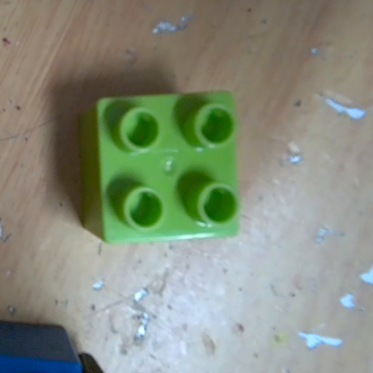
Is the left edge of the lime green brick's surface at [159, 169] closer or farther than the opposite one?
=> closer
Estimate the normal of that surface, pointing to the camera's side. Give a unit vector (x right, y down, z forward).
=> [0.45, 0.03, -0.89]
